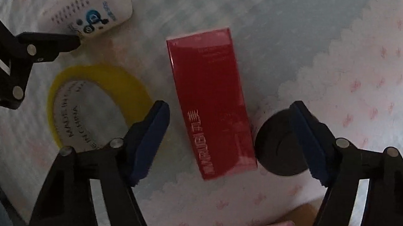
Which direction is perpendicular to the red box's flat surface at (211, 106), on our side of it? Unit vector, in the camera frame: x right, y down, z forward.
(-0.03, 0.28, -0.96)
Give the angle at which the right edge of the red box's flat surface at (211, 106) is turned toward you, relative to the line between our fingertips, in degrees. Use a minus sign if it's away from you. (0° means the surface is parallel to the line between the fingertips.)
-6
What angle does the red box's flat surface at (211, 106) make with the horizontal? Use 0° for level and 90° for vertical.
1°
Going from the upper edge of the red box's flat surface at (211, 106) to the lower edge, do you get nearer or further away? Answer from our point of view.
further away
